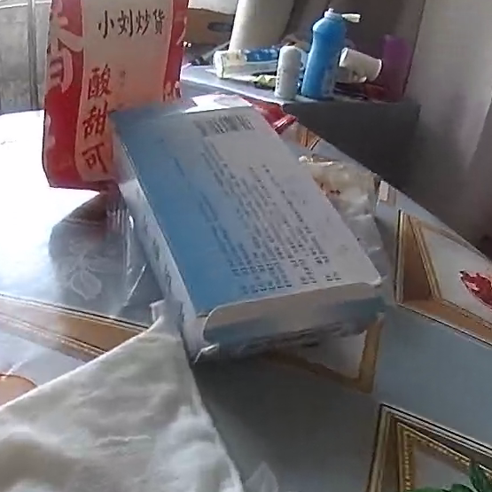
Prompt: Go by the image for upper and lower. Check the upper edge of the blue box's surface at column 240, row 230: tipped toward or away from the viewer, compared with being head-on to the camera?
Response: away

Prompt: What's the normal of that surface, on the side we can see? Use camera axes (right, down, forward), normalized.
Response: (0.10, -0.72, -0.69)

